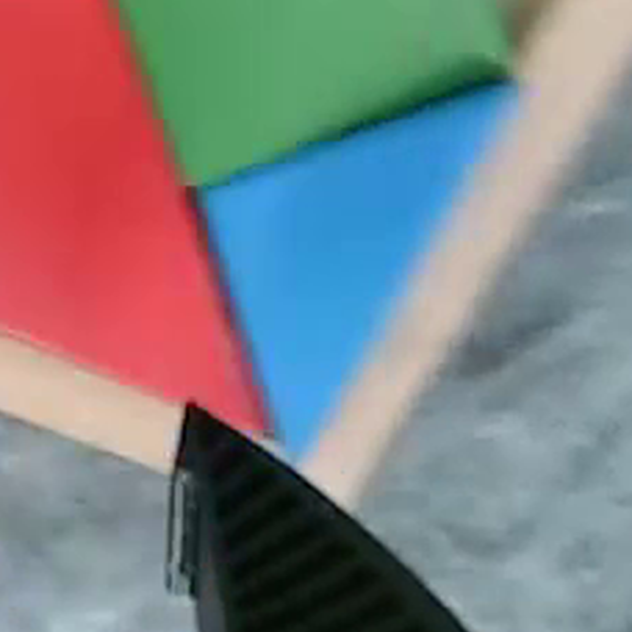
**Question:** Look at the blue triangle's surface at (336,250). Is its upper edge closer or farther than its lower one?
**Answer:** Closer.

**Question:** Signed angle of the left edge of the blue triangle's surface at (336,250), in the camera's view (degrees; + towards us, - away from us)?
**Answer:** 12

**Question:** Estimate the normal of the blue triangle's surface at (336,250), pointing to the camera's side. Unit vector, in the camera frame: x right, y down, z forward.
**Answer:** (0.17, 0.47, -0.86)

